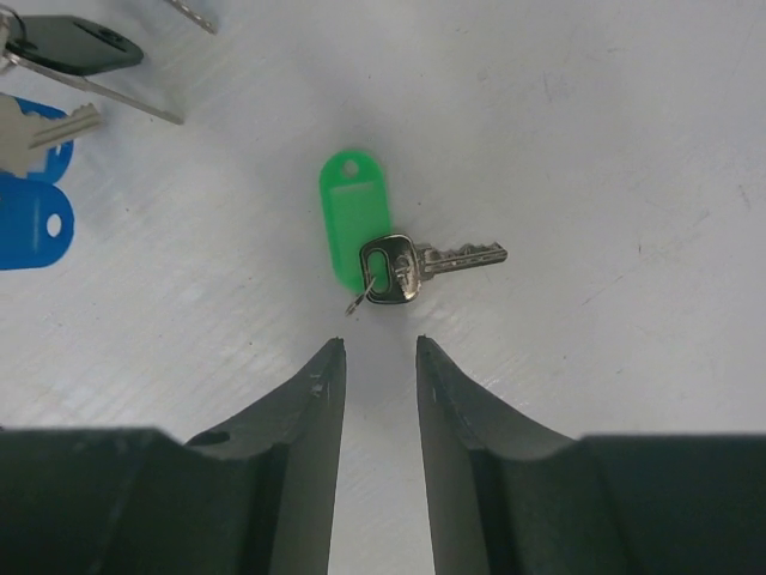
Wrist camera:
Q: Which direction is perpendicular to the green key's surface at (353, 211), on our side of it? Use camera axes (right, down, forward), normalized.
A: [0.10, 0.17, -0.98]
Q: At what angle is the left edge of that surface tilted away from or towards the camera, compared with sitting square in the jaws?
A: Towards the camera by 6°
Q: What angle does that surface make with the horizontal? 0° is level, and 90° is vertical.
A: 2°
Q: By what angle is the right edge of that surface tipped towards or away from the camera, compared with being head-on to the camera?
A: Away from the camera by 2°
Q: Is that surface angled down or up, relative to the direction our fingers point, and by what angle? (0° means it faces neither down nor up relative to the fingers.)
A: Up by 40°
